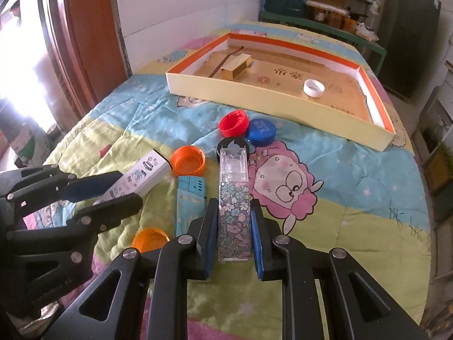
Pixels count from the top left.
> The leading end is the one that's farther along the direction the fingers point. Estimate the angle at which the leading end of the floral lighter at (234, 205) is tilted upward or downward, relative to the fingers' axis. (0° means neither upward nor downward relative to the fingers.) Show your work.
Ends: upper (235, 147); lower (233, 262)
Axis, lower to upper (right, down, forward): x=0.04, y=-0.85, z=0.53
Fingers: x=0.05, y=-0.33, z=0.94
Result: 39° upward
